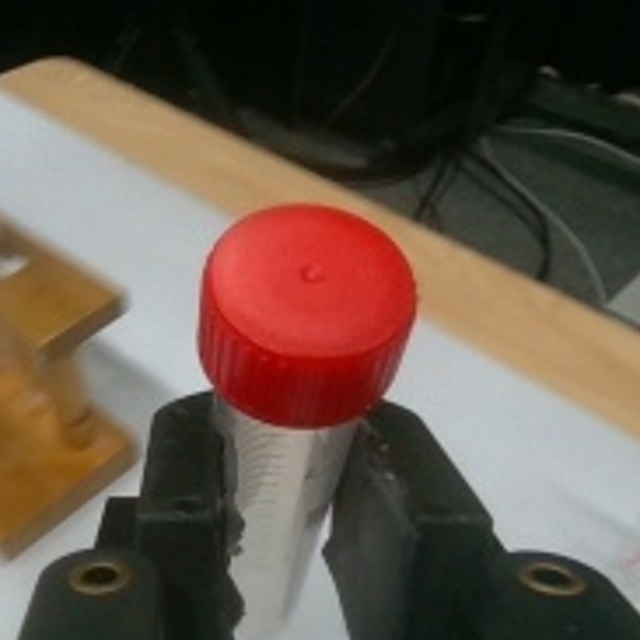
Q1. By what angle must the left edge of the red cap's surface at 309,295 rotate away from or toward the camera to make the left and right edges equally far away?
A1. Turn it away from the camera by 12 deg.

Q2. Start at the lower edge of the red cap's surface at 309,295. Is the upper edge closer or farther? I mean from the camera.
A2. Farther.

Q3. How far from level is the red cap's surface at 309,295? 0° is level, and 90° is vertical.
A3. 15 deg.

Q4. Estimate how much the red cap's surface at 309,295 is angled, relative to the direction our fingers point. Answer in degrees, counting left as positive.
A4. -4

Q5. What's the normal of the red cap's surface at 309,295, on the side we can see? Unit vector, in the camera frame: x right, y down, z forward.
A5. [0.18, -0.57, -0.80]

